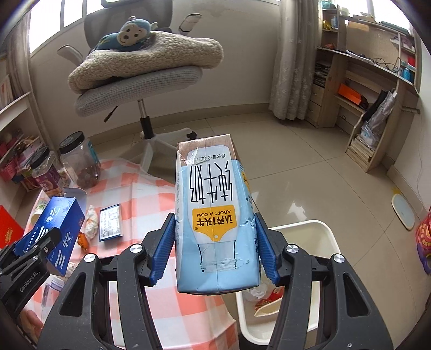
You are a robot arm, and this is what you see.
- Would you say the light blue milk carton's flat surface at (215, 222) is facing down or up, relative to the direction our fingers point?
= up
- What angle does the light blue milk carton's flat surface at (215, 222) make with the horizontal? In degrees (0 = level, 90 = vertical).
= 16 degrees
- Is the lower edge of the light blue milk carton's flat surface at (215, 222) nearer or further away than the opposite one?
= nearer
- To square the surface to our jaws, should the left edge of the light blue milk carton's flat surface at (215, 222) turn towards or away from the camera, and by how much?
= turn it towards the camera by 6 degrees
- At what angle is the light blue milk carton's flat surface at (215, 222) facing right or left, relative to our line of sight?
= left by 7 degrees
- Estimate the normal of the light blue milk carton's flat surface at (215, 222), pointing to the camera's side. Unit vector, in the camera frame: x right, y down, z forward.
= x=-0.11, y=-0.51, z=-0.85
